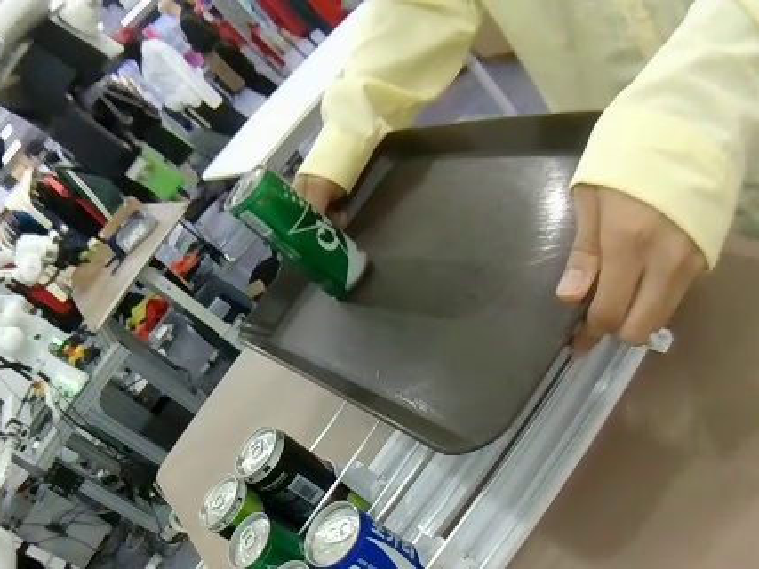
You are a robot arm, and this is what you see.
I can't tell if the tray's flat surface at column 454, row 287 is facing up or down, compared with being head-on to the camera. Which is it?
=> Up
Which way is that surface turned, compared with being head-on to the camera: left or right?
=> Left
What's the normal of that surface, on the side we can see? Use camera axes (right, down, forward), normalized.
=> (-0.64, -0.58, -0.51)
